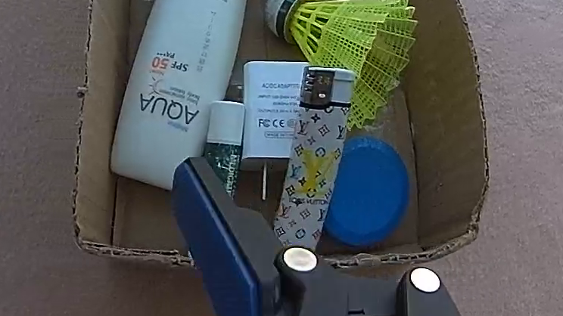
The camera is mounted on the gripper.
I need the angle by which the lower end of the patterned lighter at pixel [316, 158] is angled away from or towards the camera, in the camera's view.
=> Away by 11 degrees.
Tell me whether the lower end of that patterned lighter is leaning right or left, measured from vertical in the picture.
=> Left.
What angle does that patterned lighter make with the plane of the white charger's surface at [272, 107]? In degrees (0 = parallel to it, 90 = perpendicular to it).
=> 29 degrees.
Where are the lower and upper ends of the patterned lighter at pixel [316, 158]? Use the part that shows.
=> [293, 247] and [332, 66]
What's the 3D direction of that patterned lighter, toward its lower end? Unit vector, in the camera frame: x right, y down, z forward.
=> (-0.18, 0.96, 0.20)
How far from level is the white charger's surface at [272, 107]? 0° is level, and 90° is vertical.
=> 0 degrees.
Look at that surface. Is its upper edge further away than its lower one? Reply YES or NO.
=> YES
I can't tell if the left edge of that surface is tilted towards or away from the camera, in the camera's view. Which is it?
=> Towards.
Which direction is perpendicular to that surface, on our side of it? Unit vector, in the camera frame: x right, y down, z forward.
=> (0.18, -0.28, -0.94)
